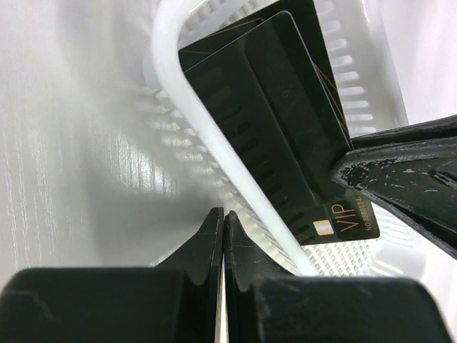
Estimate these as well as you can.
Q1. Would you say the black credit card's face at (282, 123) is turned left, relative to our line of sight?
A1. No.

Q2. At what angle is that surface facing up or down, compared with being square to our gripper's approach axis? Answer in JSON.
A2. {"direction": "up", "degrees": 19}

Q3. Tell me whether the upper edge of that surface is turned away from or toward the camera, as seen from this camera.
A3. Toward.

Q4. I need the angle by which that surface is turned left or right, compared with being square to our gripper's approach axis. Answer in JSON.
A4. {"direction": "right", "degrees": 6}

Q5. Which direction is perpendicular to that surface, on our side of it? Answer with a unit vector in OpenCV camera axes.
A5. x=0.11, y=0.48, z=-0.87

